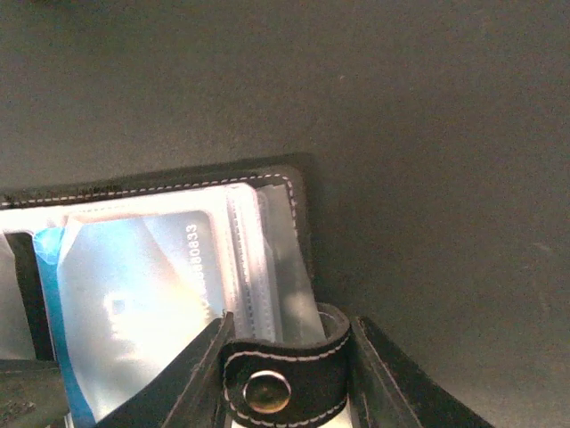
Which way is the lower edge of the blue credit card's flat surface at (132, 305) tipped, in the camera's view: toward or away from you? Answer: away from me
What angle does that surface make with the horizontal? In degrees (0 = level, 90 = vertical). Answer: 1°
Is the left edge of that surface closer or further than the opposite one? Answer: further
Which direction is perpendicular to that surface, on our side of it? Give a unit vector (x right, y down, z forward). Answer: x=-0.10, y=0.11, z=-0.99
